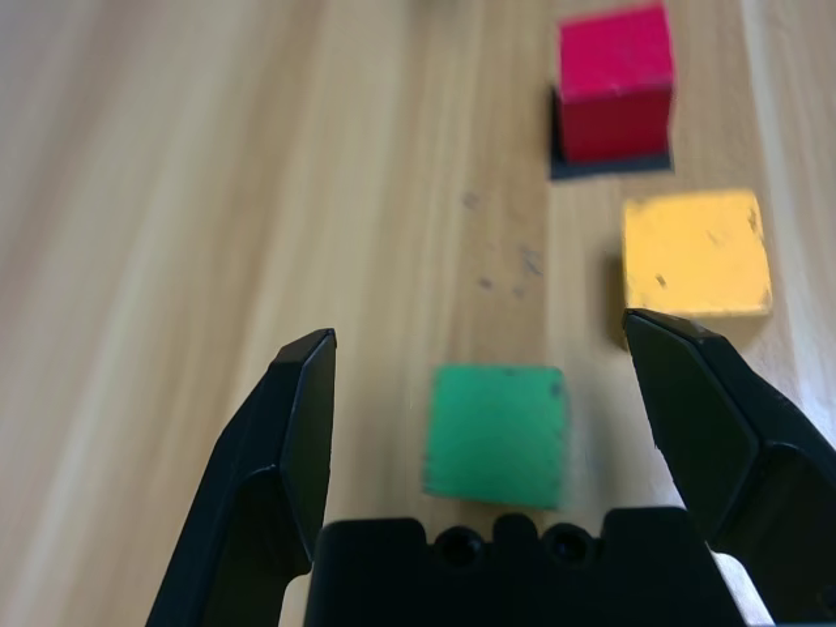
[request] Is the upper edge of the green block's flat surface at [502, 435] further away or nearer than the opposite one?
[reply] further away
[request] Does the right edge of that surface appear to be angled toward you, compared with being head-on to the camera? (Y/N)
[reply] Y
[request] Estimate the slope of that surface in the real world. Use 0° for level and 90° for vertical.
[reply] 2 degrees
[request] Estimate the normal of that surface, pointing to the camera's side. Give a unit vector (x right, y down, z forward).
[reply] [-0.32, -0.38, -0.87]
